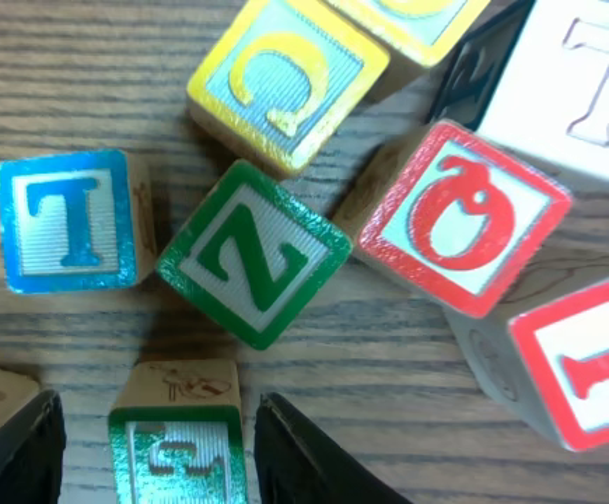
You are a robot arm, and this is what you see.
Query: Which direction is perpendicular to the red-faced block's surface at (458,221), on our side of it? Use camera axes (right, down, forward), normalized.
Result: [0.17, 0.11, -0.98]
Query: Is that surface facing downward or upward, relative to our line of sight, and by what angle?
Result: down by 3°
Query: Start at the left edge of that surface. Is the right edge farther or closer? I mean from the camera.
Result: farther
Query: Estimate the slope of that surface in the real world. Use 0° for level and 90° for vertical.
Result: 1°
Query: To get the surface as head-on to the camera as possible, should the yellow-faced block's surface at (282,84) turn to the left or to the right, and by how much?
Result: turn it left by 6°
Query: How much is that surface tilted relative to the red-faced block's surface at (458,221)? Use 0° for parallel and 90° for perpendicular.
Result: 1°
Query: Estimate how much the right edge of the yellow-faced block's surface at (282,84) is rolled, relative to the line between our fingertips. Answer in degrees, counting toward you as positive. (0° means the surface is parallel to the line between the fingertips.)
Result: 8
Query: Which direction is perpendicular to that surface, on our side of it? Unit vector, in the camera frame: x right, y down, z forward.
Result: [0.16, 0.11, -0.98]
